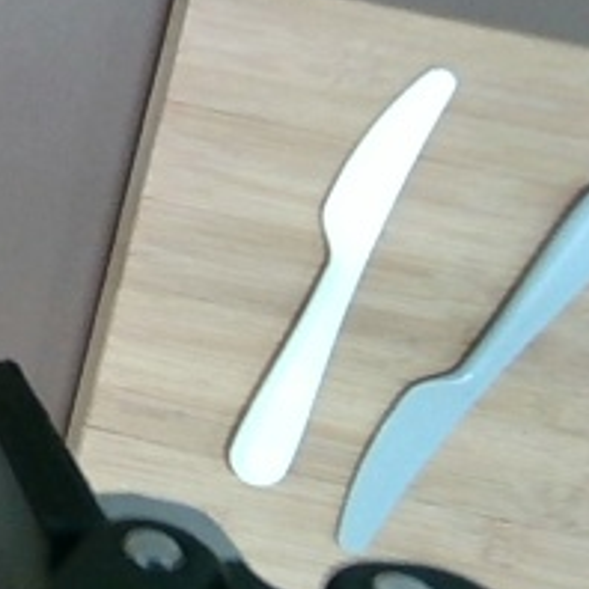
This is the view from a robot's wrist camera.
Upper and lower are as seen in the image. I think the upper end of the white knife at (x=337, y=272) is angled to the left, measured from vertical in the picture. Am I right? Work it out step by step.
Ends: upper (x=424, y=61); lower (x=248, y=485)
Result: no
